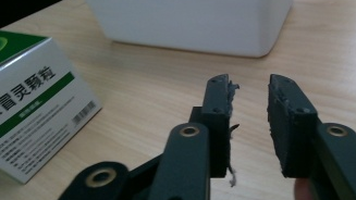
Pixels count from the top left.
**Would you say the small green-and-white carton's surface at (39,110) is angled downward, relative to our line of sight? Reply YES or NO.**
YES

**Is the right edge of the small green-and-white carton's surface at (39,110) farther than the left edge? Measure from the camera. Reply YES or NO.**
YES

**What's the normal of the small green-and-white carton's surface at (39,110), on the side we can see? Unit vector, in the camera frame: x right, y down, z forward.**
(0.84, 0.20, -0.51)

